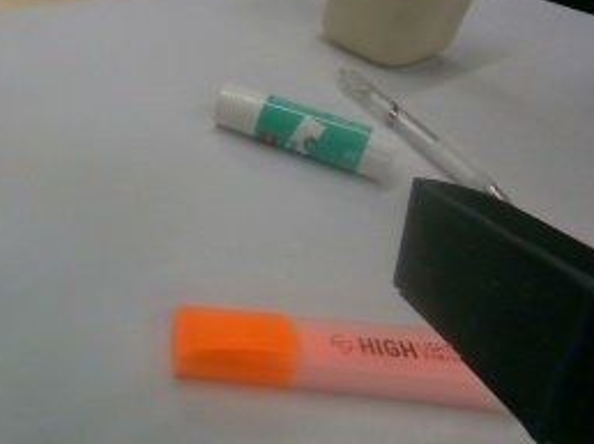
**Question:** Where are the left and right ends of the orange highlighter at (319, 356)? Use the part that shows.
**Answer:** (173, 340) and (499, 375)

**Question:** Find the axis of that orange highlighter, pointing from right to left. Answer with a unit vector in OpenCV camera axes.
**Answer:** x=-0.94, y=-0.09, z=-0.32

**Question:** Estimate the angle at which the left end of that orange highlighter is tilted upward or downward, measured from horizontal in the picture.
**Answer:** Upward by 6 degrees

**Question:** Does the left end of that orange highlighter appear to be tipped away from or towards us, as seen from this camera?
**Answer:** Towards us

